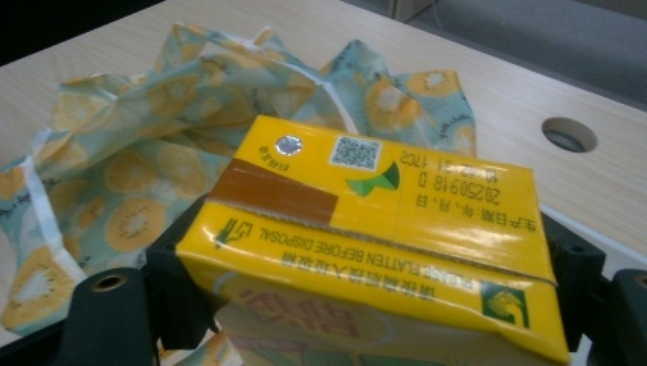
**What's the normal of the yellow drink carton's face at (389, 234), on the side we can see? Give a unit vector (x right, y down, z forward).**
[0.00, -0.62, -0.79]

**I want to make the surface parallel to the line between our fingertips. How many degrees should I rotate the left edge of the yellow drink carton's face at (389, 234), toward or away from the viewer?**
0°.

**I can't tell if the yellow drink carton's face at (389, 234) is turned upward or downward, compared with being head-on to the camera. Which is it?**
Upward.

